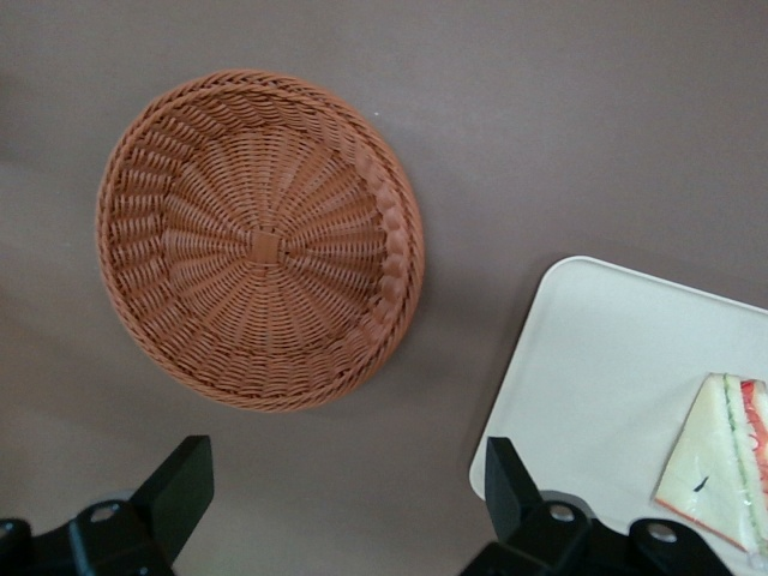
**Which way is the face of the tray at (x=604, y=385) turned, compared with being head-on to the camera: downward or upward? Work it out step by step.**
Normal (right, down, forward): (-0.12, 0.21, -0.97)
Result: downward

